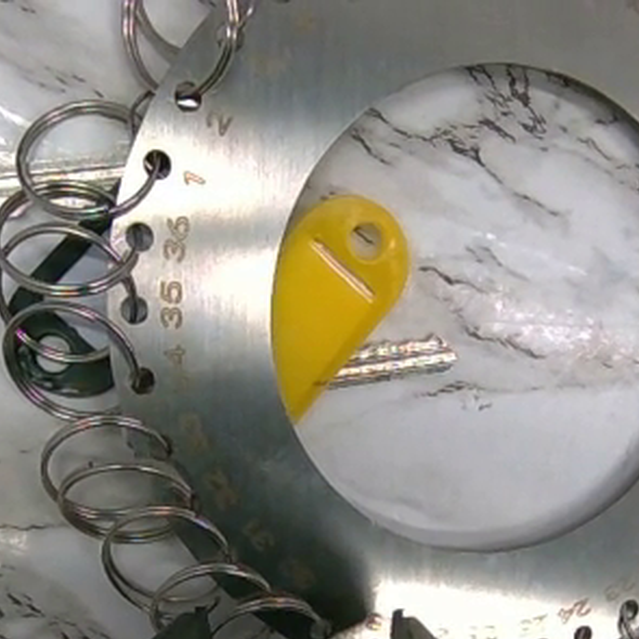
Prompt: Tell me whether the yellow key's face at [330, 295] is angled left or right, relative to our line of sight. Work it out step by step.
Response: Normal (right, down, forward): x=0.17, y=0.00, z=-0.99
Result: Right.

